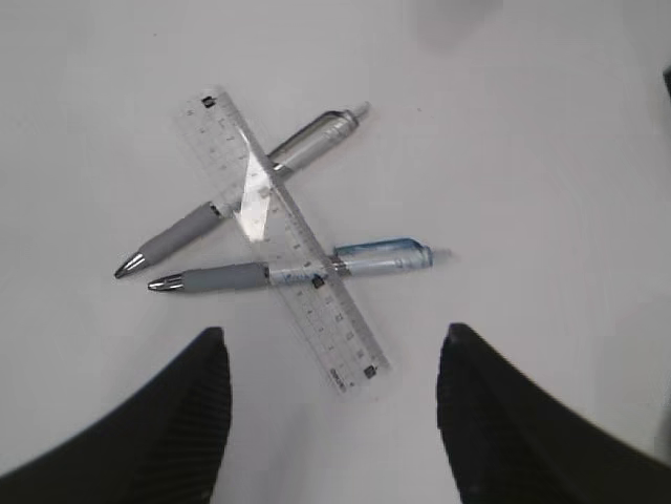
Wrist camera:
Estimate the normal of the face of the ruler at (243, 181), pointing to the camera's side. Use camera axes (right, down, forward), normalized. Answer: [0.15, -0.04, -0.99]
